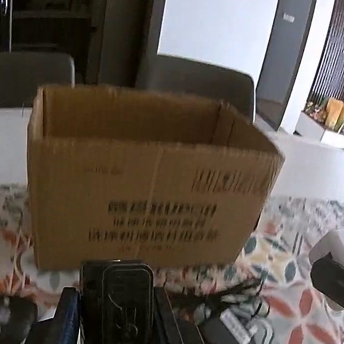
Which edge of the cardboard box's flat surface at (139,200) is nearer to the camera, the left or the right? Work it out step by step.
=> Normal (right, down, forward): [0.23, 0.56, -0.80]
Result: Left.
